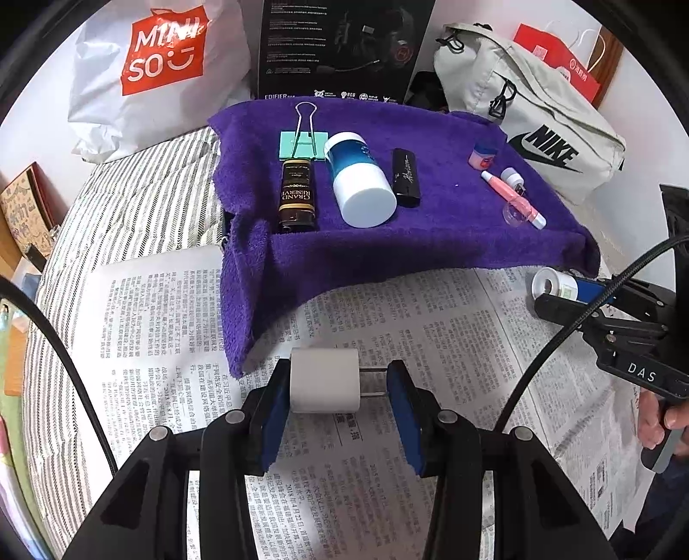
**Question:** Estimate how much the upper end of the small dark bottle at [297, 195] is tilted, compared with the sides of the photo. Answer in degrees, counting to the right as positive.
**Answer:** 2

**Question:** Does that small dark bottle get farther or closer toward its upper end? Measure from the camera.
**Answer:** farther

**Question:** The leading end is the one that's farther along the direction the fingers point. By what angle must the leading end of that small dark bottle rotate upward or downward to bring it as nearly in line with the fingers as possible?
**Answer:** turn it down by 47°

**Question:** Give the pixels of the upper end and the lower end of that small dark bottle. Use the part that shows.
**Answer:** [299, 158] and [296, 232]

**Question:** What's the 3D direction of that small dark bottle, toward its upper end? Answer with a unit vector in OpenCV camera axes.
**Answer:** x=-0.09, y=-0.85, z=0.52

